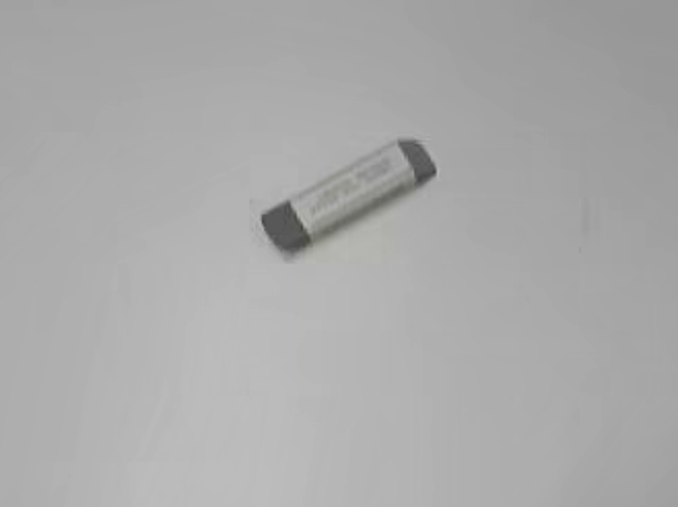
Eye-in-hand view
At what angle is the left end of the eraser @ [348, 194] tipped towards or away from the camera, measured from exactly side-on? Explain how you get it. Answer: Ends: left [269, 236]; right [428, 152]
Axis, right to left (right, down, forward): [-0.89, 0.46, -0.06]
Result: towards by 6 degrees
